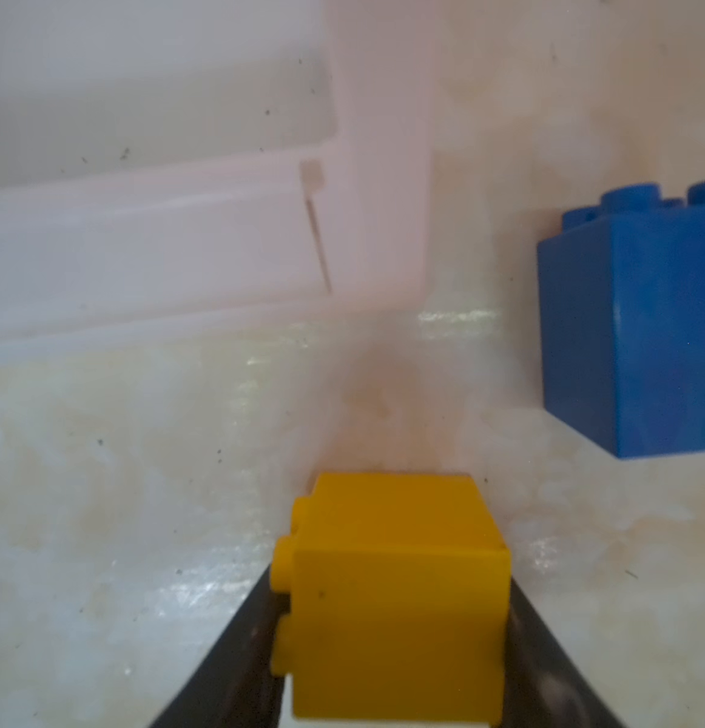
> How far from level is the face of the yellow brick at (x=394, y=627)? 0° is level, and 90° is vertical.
3°
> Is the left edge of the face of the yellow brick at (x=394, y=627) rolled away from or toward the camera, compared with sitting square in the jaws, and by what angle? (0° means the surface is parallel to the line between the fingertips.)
1° toward the camera
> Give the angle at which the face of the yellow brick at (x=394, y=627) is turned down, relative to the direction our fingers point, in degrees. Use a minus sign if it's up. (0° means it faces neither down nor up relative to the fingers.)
-24
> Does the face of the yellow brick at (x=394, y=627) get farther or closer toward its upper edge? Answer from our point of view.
Closer
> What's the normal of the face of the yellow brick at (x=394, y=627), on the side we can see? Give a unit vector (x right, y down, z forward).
x=-0.05, y=0.09, z=-0.99
